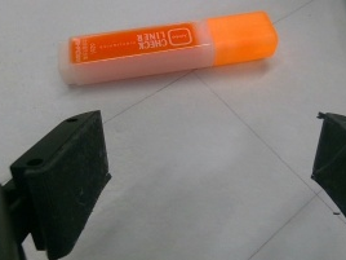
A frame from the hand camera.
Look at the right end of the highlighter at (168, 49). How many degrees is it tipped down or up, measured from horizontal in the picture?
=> 9° up.
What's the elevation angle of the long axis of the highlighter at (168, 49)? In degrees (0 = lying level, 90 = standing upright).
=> 2°.
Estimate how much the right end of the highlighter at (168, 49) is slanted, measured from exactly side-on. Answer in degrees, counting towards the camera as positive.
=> -6
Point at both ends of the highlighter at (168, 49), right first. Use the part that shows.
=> (276, 32) and (58, 66)
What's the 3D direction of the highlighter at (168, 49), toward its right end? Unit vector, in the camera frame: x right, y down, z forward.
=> [0.98, -0.19, 0.06]
